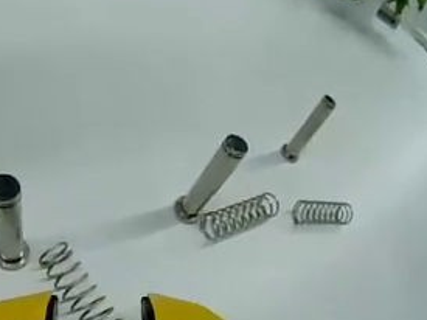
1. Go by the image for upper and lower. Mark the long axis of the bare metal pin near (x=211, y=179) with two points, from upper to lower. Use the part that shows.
(x=242, y=138) and (x=180, y=219)
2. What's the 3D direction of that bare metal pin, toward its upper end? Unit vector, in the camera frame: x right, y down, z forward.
(0.43, -0.60, -0.67)
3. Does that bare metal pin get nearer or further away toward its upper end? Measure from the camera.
nearer
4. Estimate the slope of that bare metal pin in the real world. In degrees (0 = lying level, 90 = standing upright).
89 degrees
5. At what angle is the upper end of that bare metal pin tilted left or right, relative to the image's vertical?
right by 37 degrees
